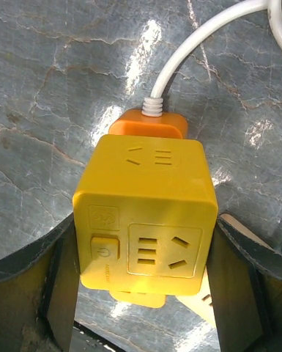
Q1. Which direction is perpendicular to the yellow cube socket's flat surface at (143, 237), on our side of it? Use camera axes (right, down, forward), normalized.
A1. [-0.06, 0.43, -0.90]

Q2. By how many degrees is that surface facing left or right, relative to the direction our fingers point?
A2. Left by 3°.

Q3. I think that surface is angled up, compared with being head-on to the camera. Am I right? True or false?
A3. False.

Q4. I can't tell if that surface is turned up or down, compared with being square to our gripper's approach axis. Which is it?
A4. Up.

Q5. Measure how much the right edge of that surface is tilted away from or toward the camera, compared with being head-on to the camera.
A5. Toward by 3°.

